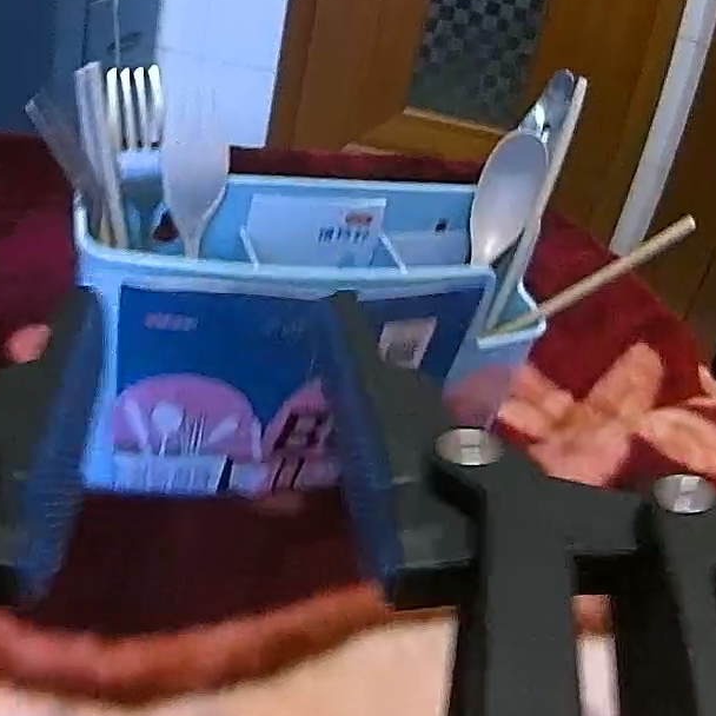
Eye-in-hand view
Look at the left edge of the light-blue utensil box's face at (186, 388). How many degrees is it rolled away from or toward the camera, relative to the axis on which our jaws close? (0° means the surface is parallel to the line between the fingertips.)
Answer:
toward by 1 degree
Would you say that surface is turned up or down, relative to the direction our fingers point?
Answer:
down
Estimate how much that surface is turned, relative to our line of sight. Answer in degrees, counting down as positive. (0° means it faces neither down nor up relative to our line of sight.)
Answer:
47
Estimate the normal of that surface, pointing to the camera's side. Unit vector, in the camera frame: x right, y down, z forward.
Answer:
(0.18, 0.70, -0.69)
